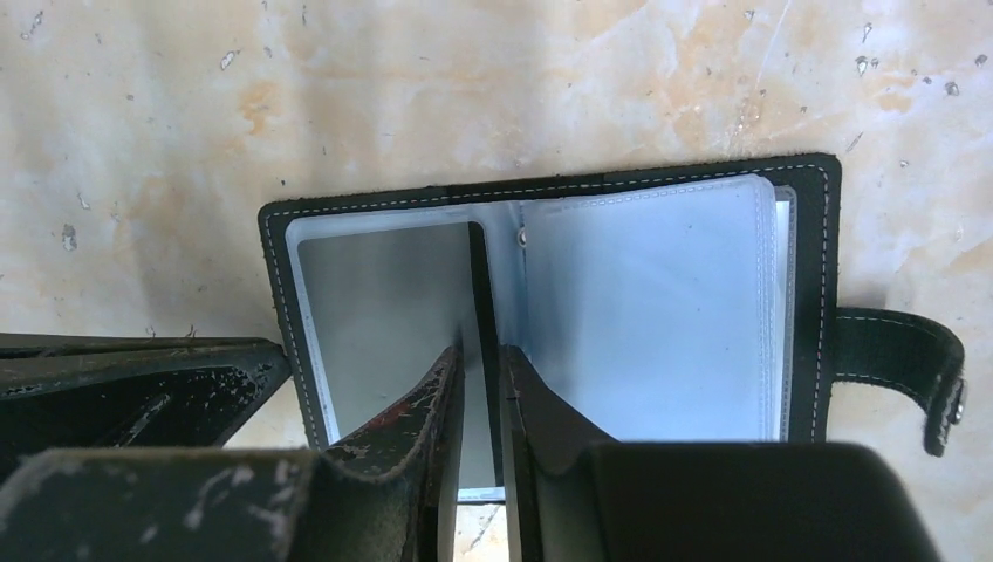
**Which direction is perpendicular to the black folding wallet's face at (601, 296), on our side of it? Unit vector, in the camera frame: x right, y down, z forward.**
x=-0.16, y=0.23, z=-0.96

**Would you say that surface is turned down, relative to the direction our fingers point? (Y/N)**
N

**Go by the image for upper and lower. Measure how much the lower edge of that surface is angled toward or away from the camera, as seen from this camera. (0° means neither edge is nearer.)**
Away from the camera by 15°.

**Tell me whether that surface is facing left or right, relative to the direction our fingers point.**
Left.

